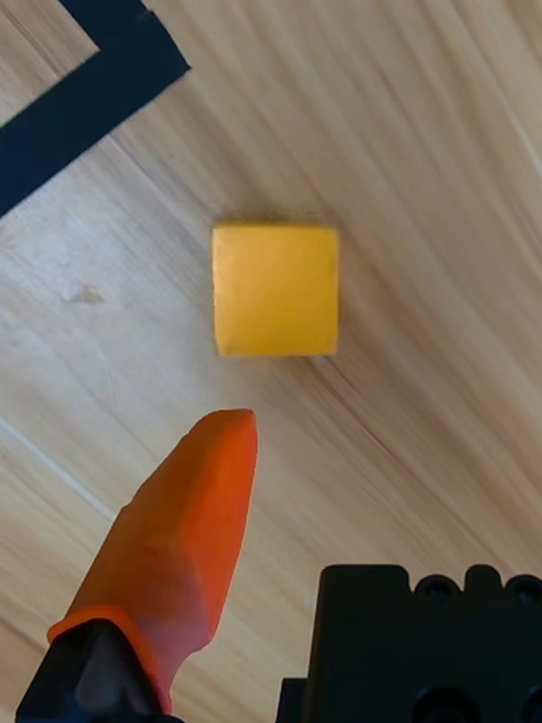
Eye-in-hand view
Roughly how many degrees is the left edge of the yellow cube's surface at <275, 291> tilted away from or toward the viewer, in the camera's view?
toward the viewer by 2°
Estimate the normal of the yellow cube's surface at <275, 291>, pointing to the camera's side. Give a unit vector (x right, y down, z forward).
[0.03, 0.24, -0.97]
